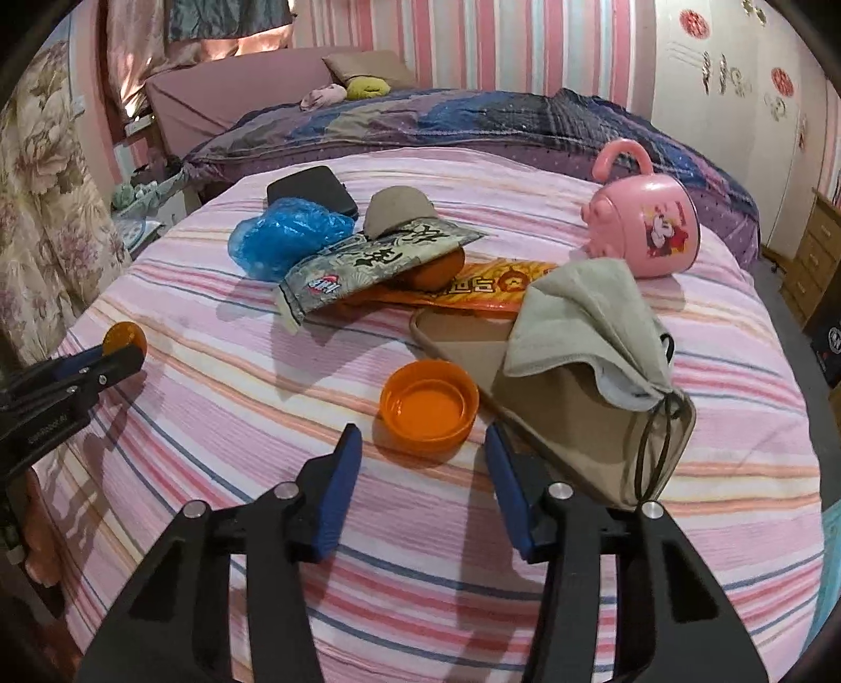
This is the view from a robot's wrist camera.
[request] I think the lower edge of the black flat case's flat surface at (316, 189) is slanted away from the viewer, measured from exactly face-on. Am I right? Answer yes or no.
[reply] No.
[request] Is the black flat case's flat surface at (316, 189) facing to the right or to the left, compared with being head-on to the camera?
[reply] To the left.
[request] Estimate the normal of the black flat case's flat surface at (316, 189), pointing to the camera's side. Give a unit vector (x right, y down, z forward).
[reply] [-0.08, -0.59, -0.80]
